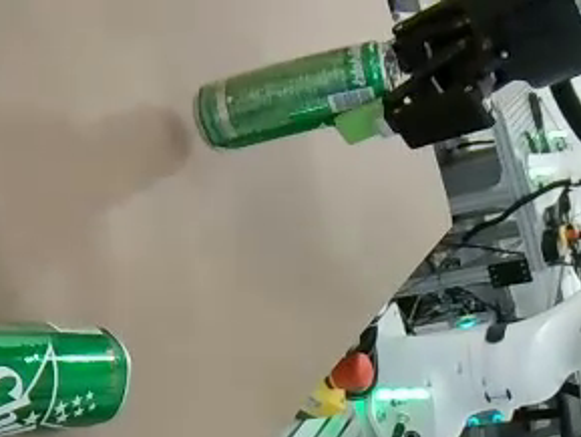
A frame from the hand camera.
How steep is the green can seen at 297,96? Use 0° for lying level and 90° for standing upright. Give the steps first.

Ends: right 396,66; left 200,130
Axis, left to right (right, down, forward): x=0.90, y=-0.26, z=-0.35
Up: x=0.86, y=-0.23, z=-0.45
Result: 83 degrees

